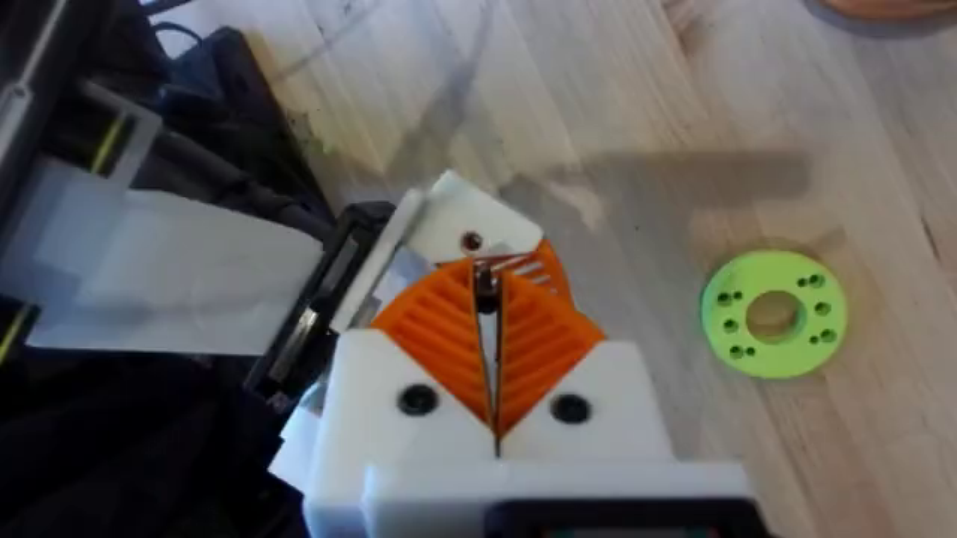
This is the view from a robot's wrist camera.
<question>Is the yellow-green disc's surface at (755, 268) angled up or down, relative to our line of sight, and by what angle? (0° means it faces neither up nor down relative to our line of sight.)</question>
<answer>Down by 10 deg</answer>
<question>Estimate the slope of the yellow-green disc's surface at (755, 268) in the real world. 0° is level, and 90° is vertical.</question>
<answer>1 deg</answer>
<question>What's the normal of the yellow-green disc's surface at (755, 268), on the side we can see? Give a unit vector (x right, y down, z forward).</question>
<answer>(-0.23, 0.18, -0.96)</answer>
